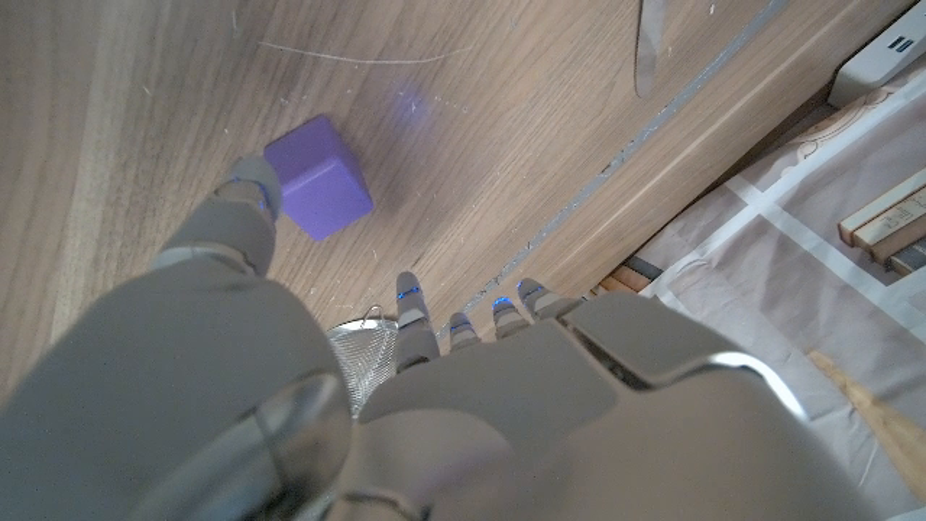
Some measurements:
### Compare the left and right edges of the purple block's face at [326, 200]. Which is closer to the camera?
left

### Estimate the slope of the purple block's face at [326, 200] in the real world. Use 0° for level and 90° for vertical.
2 degrees

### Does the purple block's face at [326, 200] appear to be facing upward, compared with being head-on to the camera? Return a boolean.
false

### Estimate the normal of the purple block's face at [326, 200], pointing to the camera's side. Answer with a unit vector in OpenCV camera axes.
x=0.40, y=0.72, z=-0.56

